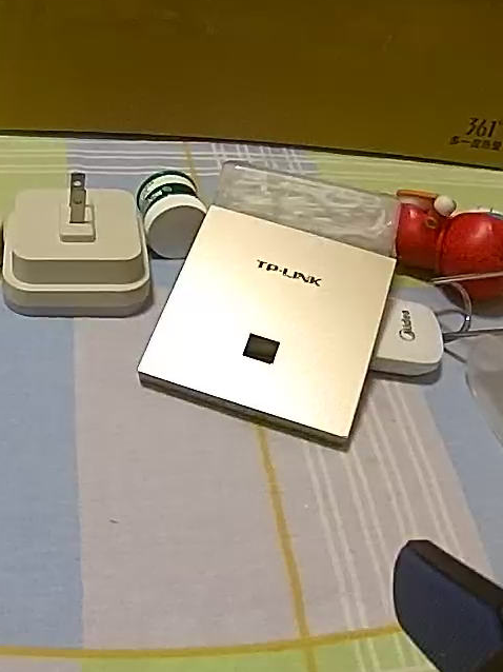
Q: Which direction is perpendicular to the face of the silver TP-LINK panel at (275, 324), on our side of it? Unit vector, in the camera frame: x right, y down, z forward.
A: [0.07, -0.48, -0.88]
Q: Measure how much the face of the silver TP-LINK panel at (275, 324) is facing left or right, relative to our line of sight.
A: 6 degrees right.
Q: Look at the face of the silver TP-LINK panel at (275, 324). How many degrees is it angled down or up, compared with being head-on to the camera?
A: 29 degrees up.
